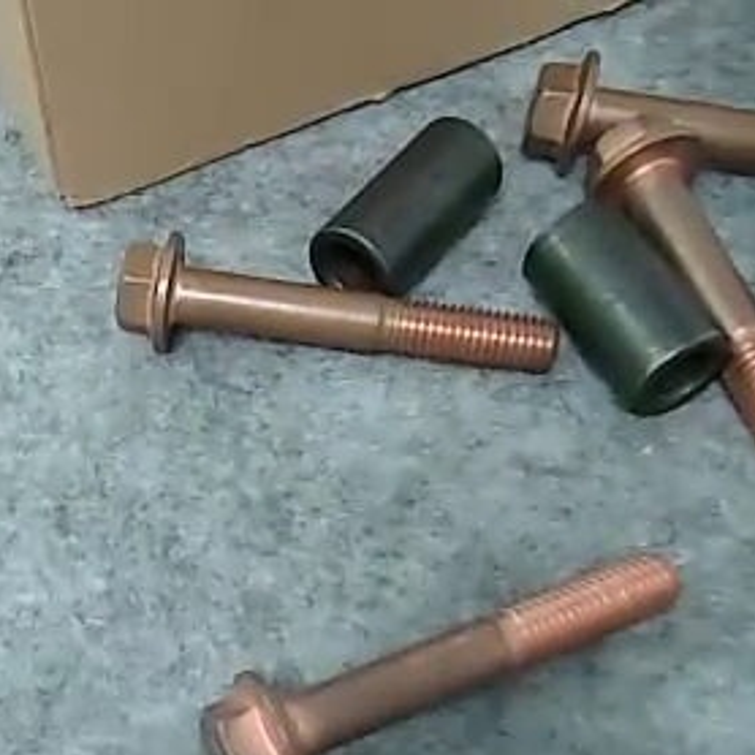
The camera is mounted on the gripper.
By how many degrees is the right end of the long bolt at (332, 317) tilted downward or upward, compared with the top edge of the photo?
9 deg down.

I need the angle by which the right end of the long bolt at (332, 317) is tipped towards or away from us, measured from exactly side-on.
1 deg away.

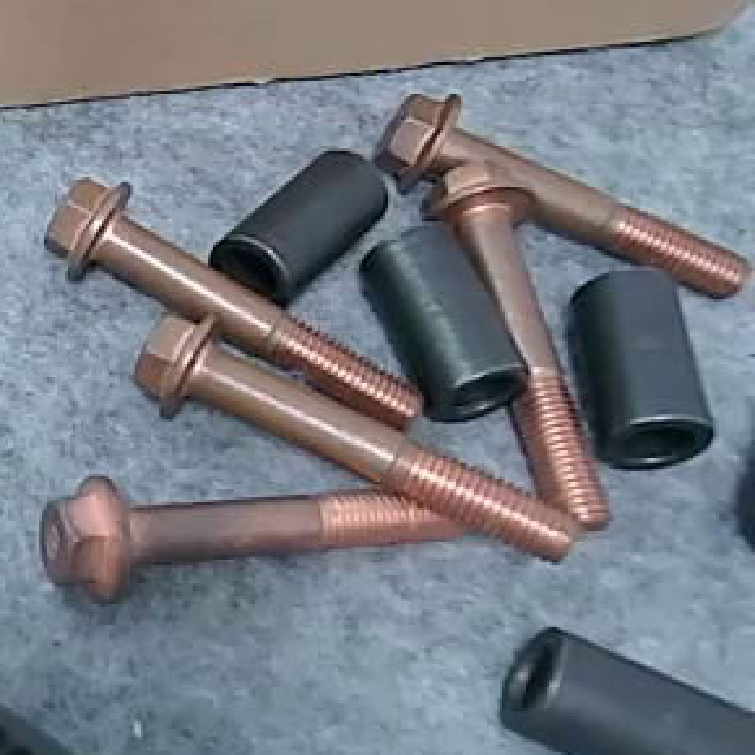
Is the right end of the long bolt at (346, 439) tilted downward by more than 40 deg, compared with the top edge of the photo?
Nope.

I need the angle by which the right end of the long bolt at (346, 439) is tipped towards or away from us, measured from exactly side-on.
2 deg away.

